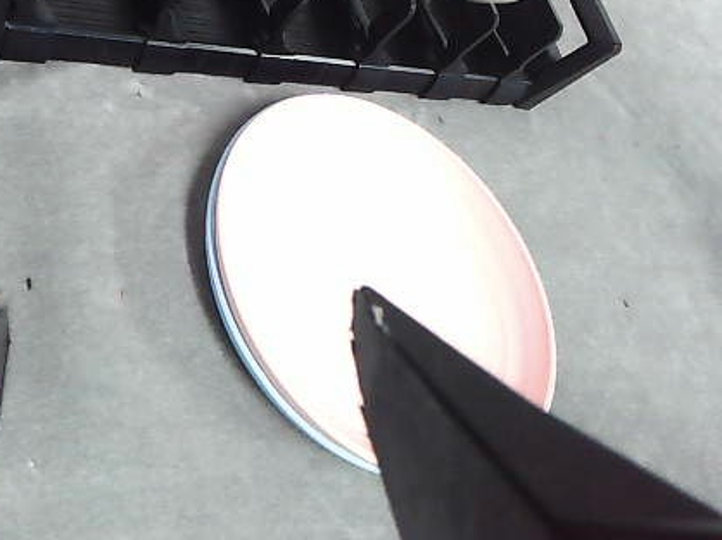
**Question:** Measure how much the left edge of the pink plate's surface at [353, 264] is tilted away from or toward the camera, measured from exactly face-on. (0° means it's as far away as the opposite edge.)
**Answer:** toward by 38 degrees

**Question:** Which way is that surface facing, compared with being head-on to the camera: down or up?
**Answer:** up

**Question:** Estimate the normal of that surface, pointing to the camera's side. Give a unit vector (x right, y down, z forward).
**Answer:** x=0.58, y=-0.33, z=-0.74

